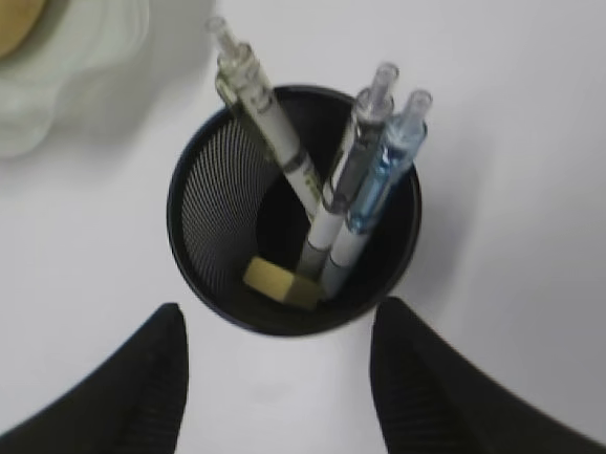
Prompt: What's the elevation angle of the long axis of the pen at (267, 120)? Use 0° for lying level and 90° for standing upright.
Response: 60°

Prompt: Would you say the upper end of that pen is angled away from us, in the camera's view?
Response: No

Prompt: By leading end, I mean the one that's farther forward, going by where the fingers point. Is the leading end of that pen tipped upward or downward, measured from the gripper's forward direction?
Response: Downward

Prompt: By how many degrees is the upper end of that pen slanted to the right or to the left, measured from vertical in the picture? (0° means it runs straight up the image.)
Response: To the left by 32°

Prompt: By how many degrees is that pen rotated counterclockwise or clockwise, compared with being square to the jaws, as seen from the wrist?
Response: Counterclockwise by 28°

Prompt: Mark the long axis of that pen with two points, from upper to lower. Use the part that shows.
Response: (205, 22) and (323, 209)

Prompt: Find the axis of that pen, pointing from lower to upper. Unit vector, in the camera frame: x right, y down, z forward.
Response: (-0.37, -0.52, -0.77)

